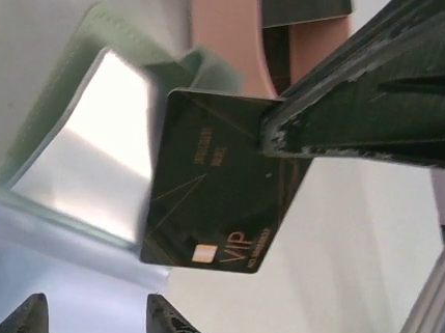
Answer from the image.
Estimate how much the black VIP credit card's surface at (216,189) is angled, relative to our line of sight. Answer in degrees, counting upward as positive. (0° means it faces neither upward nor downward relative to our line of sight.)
-38

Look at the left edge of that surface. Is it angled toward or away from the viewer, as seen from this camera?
toward

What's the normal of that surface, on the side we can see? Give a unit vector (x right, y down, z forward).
(0.13, 0.57, -0.81)

